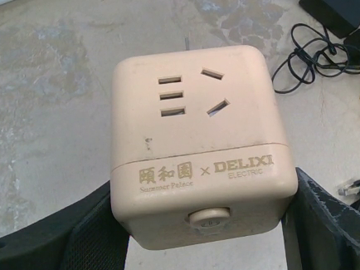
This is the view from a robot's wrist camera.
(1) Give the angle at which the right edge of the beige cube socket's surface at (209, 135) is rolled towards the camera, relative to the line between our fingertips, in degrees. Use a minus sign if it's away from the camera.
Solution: -2
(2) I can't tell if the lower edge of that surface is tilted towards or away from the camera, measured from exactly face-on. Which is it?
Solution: towards
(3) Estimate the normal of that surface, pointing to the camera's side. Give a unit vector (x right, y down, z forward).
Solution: [-0.09, -0.44, -0.89]
